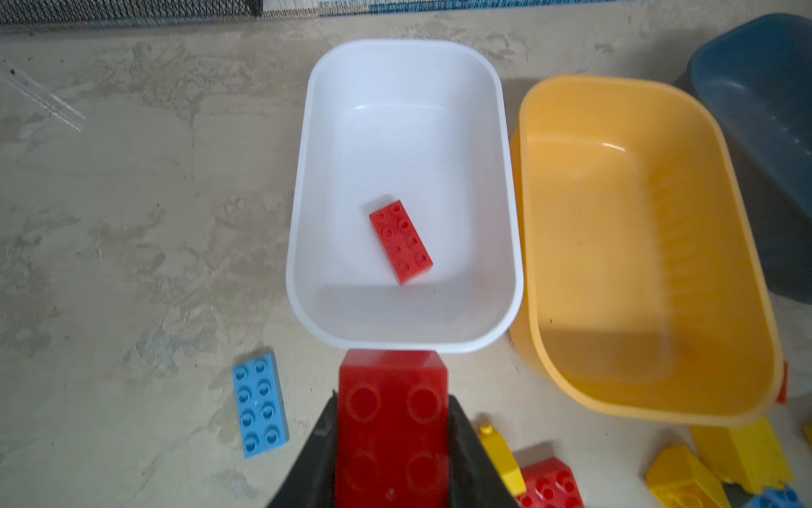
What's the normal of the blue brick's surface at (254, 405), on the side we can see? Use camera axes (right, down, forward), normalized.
(0.08, -0.27, -0.96)
